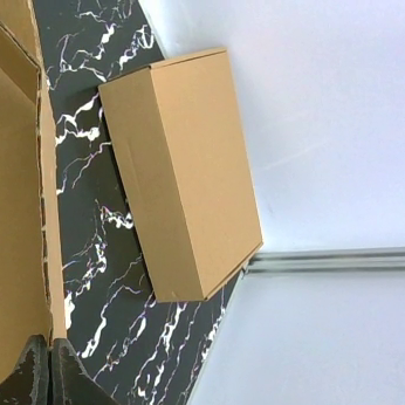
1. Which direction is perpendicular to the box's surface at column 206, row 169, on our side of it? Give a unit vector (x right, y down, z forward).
[0.87, -0.10, -0.48]
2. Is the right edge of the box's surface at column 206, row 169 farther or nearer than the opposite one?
Farther
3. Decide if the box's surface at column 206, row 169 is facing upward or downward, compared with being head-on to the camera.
Upward
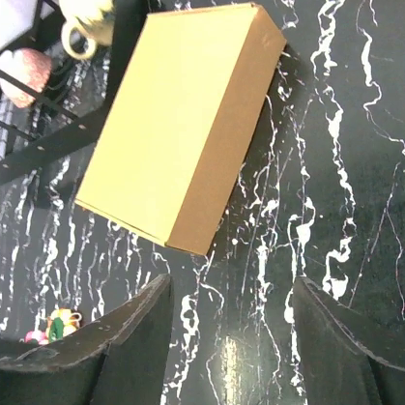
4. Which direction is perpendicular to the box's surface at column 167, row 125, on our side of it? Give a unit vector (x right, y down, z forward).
[-0.63, -0.26, -0.73]
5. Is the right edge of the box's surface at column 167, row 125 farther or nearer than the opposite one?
Nearer
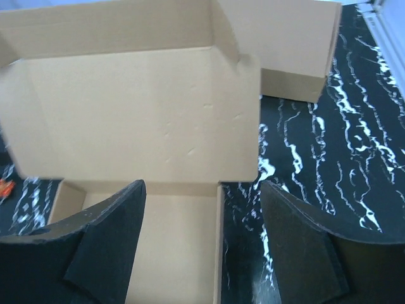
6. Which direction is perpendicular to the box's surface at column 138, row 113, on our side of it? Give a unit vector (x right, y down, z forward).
[-0.16, 0.42, -0.90]
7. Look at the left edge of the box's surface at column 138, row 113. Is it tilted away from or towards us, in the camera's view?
Away from us
